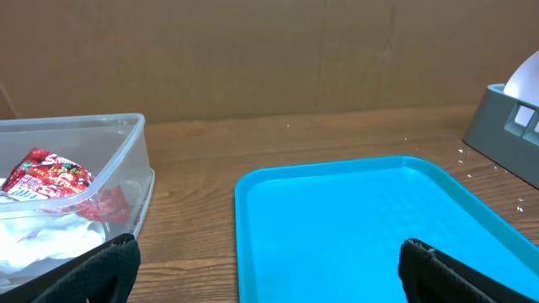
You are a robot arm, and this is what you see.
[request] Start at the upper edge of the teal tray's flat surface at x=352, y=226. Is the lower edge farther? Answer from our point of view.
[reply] Nope.
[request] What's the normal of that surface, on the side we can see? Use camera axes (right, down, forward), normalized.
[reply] x=-0.02, y=-0.86, z=-0.51
